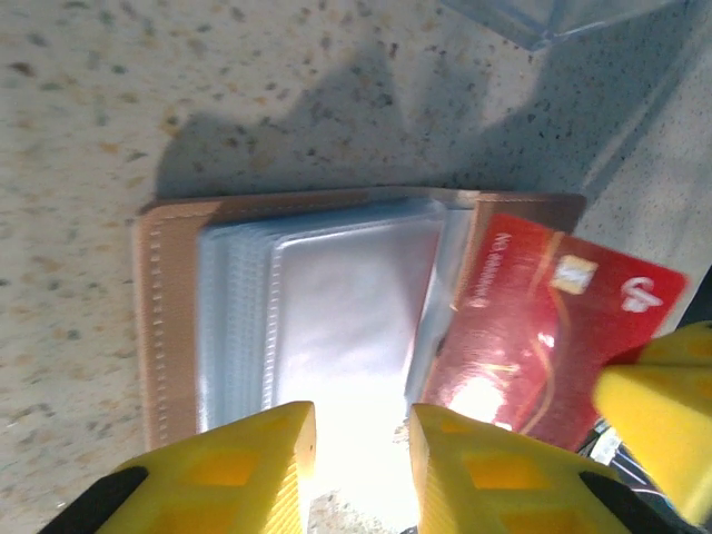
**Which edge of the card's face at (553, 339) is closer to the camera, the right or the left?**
Right.

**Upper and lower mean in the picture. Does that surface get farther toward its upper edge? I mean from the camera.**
No.

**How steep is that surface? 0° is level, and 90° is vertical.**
75 deg.

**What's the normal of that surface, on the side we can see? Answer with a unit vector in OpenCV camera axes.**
x=-0.60, y=0.29, z=-0.75

